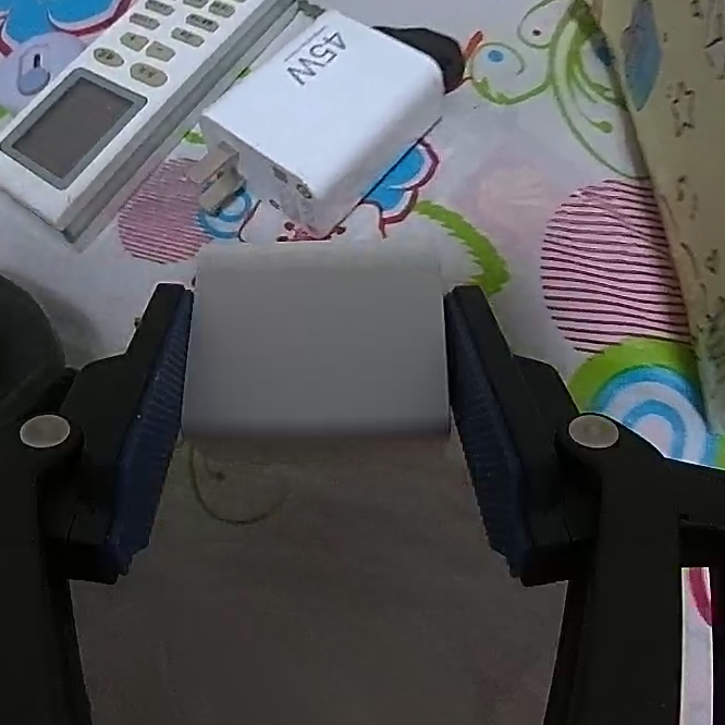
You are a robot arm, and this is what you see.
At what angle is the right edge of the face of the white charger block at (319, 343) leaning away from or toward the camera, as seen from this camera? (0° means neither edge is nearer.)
7 degrees toward

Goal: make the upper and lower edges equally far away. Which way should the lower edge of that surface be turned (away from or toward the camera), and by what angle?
Turn it 17 degrees away from the camera

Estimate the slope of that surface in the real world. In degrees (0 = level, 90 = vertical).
5 degrees

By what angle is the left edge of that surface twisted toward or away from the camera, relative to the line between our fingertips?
7 degrees away

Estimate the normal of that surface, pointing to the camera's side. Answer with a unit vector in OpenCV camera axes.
x=-0.07, y=-0.26, z=-0.96

